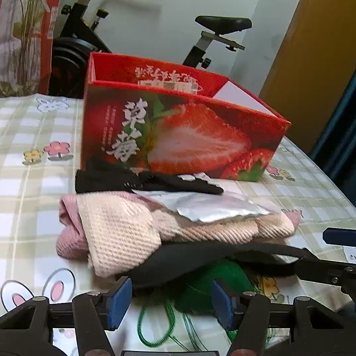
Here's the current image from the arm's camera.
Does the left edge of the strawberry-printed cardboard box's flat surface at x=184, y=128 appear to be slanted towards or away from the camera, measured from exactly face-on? Towards the camera
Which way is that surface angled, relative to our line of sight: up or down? Down
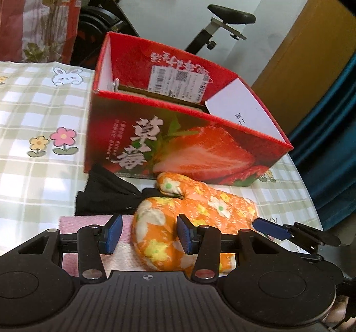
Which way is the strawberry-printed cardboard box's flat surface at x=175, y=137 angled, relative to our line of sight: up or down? Down
